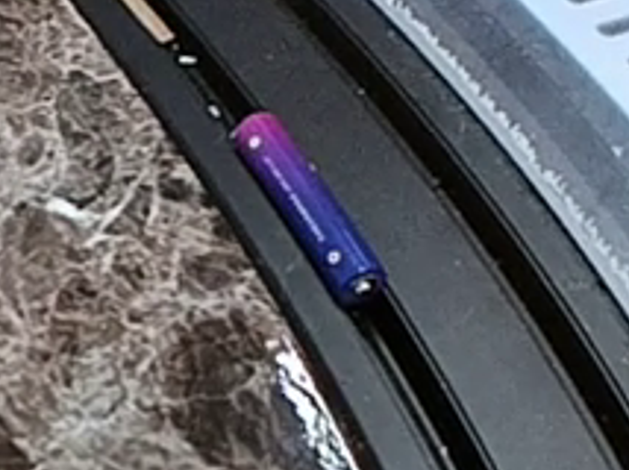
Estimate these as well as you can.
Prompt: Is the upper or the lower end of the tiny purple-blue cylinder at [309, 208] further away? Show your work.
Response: Ends: upper [245, 120]; lower [368, 298]
Axis, lower to upper (right, down, forward): [-0.46, -0.71, 0.53]
Result: upper

